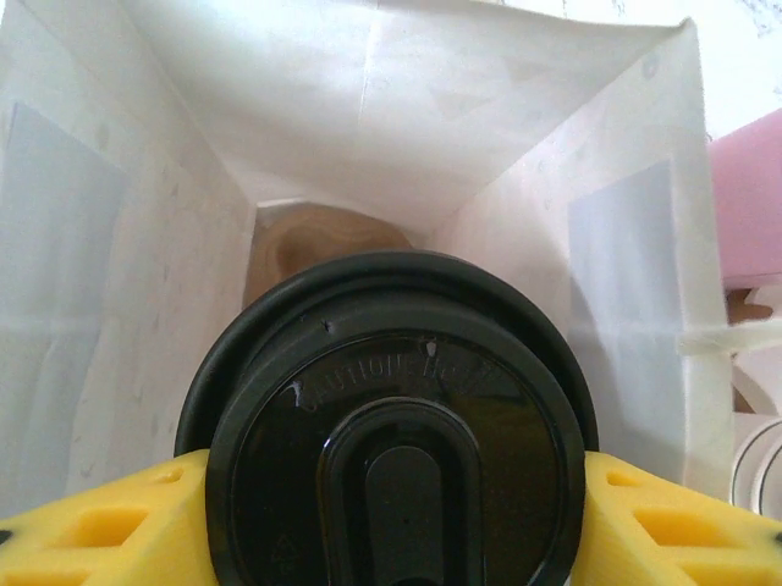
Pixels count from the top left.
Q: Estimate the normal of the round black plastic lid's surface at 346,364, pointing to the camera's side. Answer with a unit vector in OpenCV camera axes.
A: x=0.07, y=-0.01, z=-1.00
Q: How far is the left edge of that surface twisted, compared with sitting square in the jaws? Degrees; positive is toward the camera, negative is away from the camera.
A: 4
